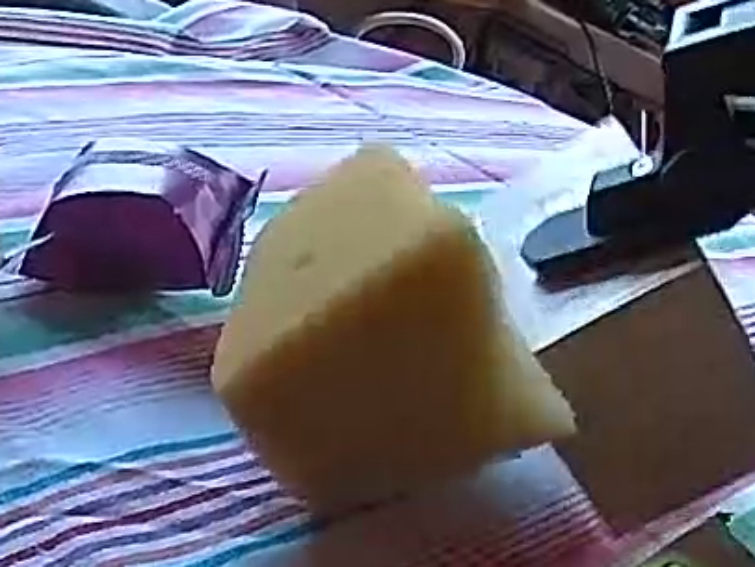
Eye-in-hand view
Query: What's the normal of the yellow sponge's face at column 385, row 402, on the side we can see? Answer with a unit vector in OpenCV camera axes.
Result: [0.06, 0.42, -0.91]
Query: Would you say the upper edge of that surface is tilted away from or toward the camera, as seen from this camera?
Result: toward
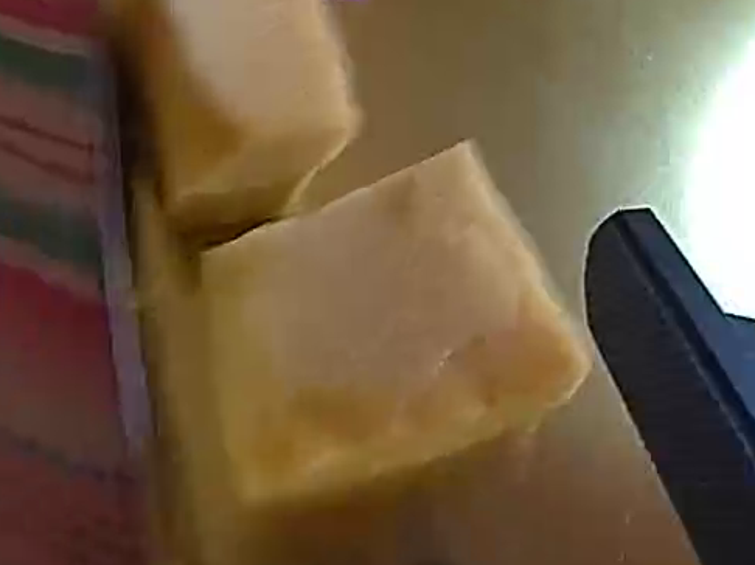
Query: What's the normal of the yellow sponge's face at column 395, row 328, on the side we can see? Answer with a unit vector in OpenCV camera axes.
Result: [0.03, -0.24, -0.97]
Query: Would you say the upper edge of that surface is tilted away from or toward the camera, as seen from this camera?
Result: away
